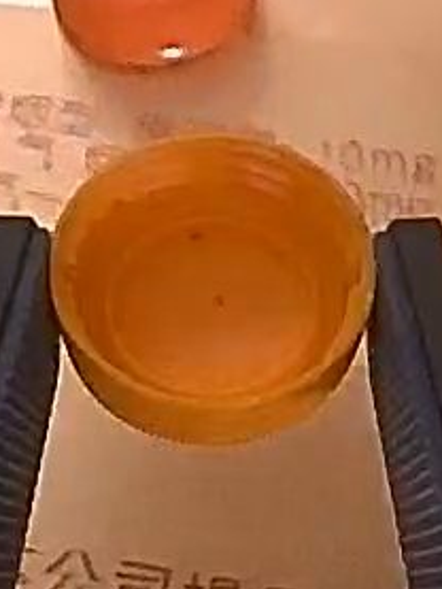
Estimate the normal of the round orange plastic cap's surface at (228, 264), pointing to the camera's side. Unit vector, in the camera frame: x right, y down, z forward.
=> x=-0.05, y=-0.32, z=-0.95
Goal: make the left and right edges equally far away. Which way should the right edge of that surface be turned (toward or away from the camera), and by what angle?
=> Turn it 3 degrees away from the camera
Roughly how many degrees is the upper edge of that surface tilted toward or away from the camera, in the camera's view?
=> 20 degrees away from the camera
